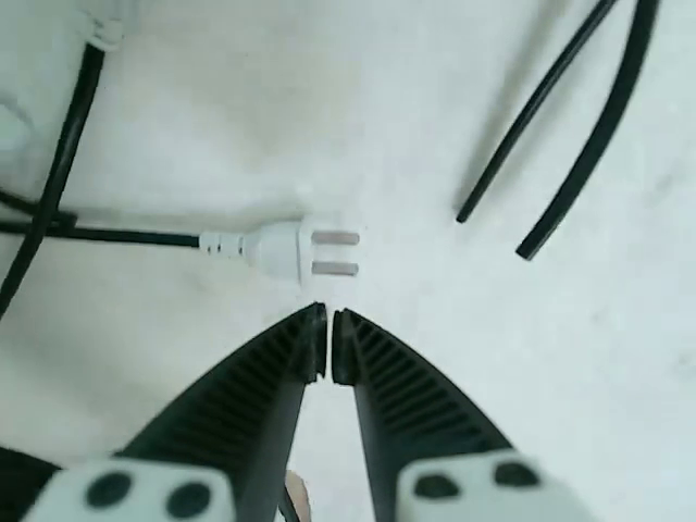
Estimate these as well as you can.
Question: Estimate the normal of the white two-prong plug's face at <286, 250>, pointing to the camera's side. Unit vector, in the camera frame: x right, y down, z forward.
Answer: [-0.10, 0.56, -0.82]

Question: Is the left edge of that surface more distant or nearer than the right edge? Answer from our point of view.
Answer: More distant

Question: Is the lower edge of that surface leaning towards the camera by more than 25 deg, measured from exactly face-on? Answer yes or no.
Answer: No

